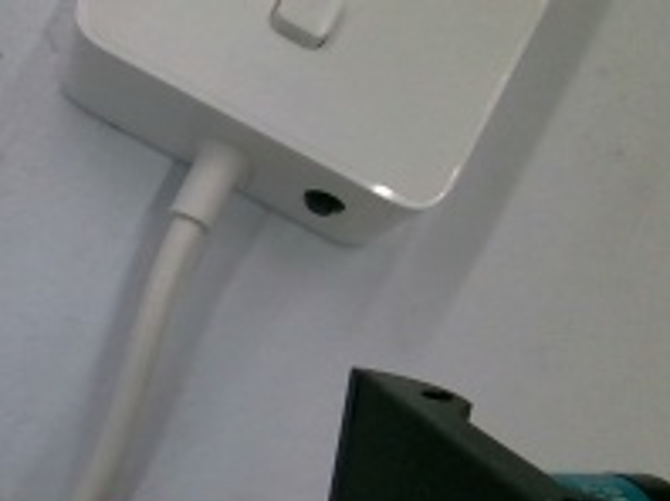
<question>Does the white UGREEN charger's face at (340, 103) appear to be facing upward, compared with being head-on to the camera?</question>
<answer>Yep</answer>
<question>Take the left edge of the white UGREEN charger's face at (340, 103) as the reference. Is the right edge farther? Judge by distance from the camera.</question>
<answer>Yep</answer>
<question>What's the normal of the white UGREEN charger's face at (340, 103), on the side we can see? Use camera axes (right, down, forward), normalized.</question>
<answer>[0.40, -0.23, -0.89]</answer>
